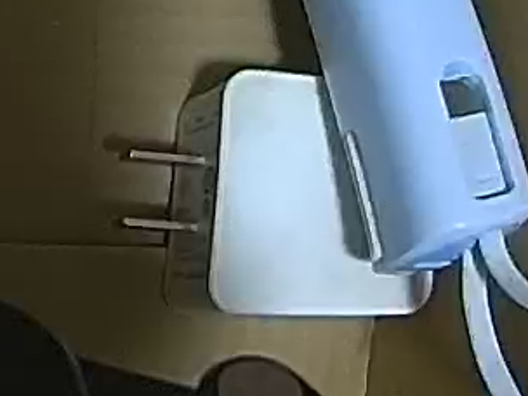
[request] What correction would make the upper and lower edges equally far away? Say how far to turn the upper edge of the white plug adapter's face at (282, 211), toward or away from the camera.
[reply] turn it toward the camera by 9°
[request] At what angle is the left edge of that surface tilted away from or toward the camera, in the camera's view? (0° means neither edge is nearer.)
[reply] toward the camera by 10°
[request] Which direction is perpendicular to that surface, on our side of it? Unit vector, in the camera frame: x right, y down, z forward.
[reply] (0.15, -0.16, -0.98)
